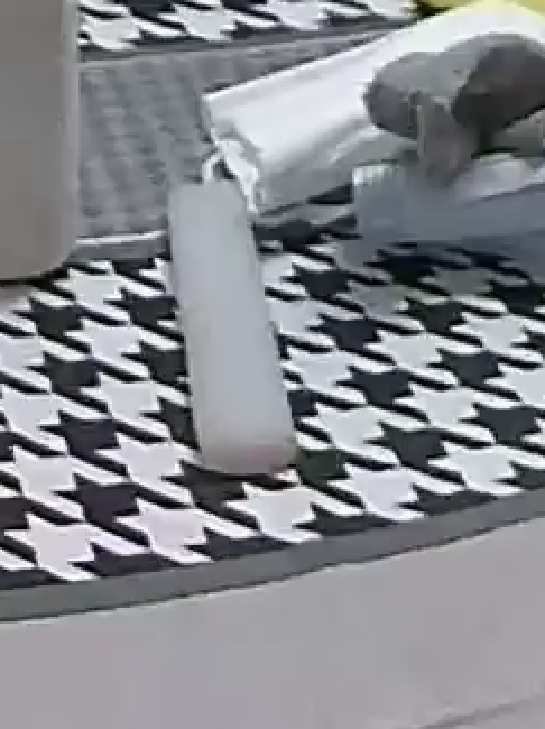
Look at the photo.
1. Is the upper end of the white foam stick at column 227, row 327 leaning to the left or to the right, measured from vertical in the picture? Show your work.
Ends: upper column 198, row 177; lower column 256, row 475
Result: left
